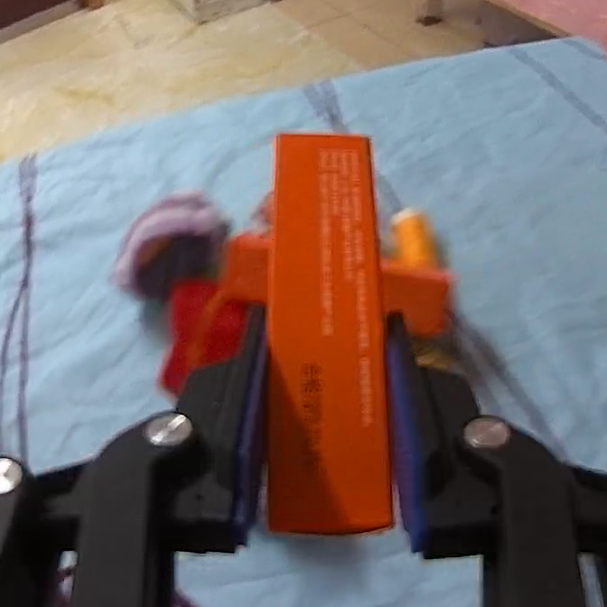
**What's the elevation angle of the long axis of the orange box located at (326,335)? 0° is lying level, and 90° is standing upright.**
15 degrees

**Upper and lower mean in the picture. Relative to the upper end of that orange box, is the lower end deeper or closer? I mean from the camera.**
Closer

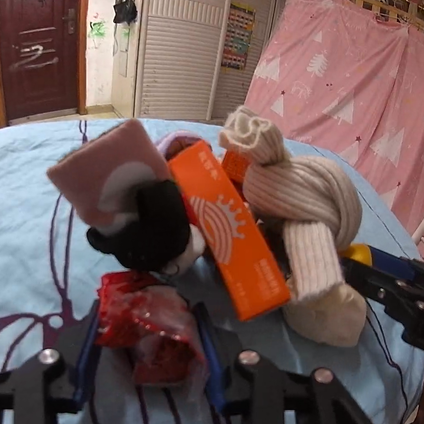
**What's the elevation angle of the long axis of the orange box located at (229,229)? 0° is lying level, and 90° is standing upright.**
13 degrees

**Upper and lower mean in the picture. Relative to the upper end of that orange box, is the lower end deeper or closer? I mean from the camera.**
Closer

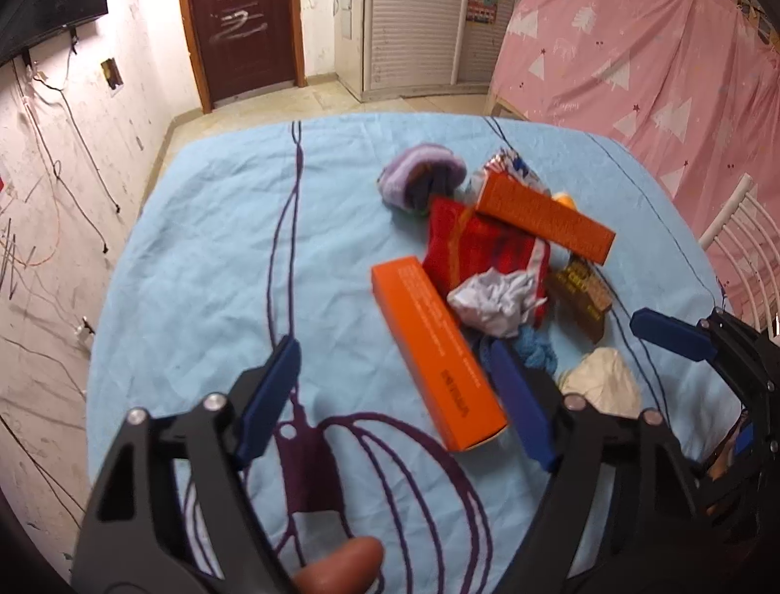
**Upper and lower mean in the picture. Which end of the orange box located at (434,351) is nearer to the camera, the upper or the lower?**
Lower

